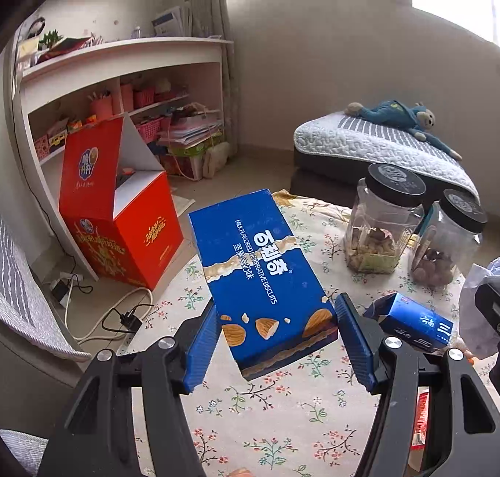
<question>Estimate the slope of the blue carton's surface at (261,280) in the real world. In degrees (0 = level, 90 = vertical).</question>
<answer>18°</answer>
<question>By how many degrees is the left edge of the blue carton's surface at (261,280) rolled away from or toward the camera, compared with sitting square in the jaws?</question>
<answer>toward by 3°</answer>
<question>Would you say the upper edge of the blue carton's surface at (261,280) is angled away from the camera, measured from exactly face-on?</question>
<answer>yes</answer>
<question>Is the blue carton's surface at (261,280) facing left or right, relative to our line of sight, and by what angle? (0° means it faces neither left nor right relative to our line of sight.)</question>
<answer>left by 1°</answer>
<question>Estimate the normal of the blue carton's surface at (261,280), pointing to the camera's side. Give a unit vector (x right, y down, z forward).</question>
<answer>[-0.05, -0.51, -0.86]</answer>
